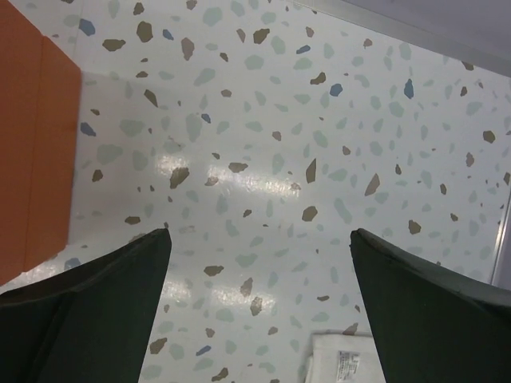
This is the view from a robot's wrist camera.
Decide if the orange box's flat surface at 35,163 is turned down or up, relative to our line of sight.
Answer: Down
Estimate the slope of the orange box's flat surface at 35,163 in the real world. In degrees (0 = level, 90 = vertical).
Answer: 88 degrees
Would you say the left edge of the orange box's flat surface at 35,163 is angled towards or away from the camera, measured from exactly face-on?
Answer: Towards
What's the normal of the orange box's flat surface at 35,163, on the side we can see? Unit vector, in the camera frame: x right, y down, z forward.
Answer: (0.97, 0.11, 0.22)
